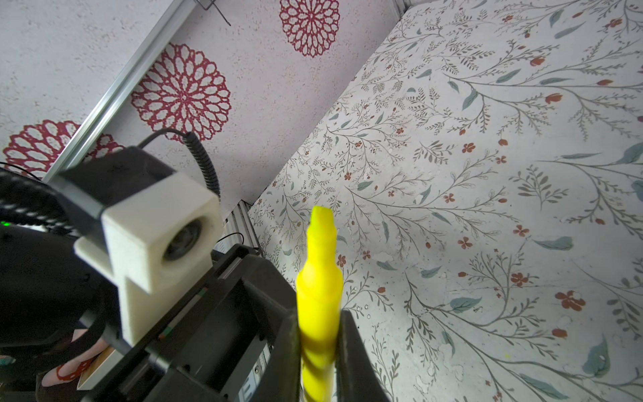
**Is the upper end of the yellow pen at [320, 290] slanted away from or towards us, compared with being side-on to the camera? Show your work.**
Ends: upper [322, 206]; lower [317, 401]
Axis, lower to upper (right, down, forward): x=0.02, y=-0.91, z=-0.41
Result: towards

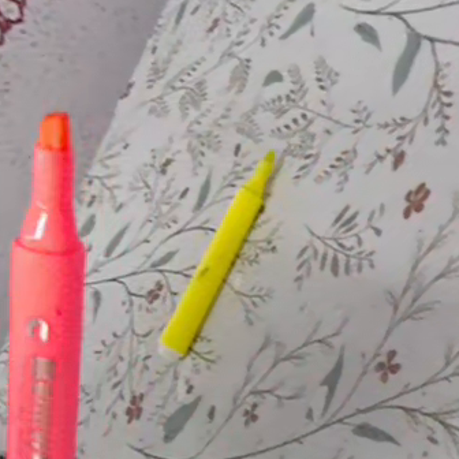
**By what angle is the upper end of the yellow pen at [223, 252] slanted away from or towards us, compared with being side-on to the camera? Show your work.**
Ends: upper [274, 152]; lower [172, 352]
Axis, lower to upper (right, down, forward): x=0.48, y=-0.86, z=0.16
Result: 8° away

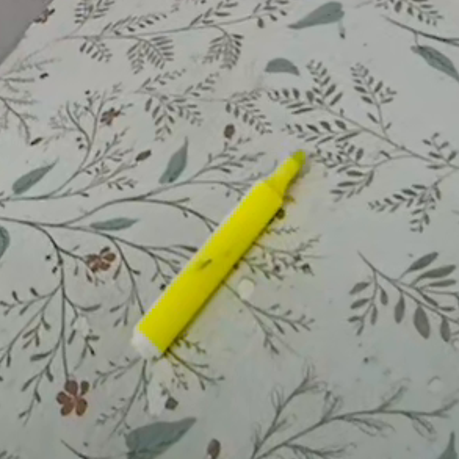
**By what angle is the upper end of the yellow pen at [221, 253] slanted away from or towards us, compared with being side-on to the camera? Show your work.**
Ends: upper [303, 154]; lower [139, 353]
Axis, lower to upper (right, down, forward): x=0.62, y=-0.70, z=0.36
Result: 20° away

